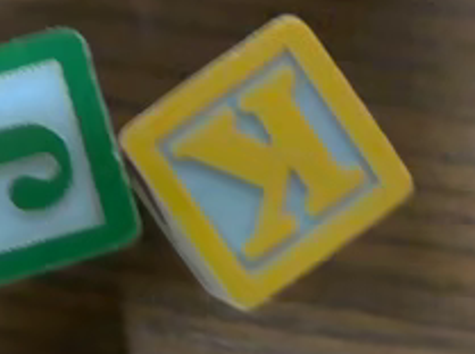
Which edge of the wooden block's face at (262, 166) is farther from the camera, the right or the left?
the right edge
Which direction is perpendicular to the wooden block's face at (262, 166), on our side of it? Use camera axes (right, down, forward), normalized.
(0.20, -0.07, -0.98)
